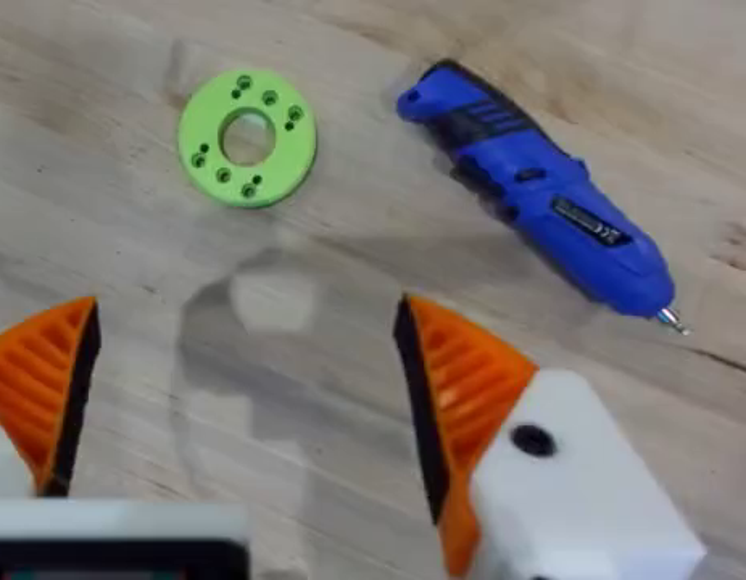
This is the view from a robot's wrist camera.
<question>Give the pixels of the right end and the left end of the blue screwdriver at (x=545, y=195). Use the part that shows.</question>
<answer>(x=685, y=334) and (x=421, y=73)</answer>
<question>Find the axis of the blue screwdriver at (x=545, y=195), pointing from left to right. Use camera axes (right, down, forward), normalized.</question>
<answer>x=0.68, y=0.72, z=0.11</answer>
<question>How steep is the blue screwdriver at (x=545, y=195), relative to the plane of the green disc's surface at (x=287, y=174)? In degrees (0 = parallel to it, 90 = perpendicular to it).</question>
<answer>3 degrees</answer>
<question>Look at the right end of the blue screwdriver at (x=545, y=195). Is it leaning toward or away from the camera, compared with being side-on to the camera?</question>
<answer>Away</answer>
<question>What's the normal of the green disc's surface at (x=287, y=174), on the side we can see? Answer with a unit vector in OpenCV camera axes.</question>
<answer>x=0.15, y=0.07, z=-0.99</answer>
